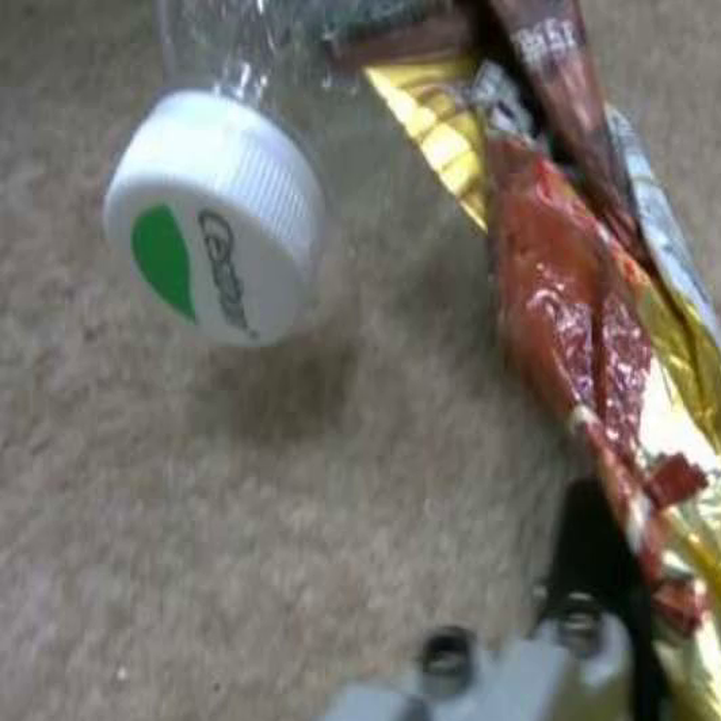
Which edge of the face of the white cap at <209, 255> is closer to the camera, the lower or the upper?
upper
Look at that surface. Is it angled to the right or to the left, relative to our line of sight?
left
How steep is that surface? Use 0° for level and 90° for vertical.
84 deg
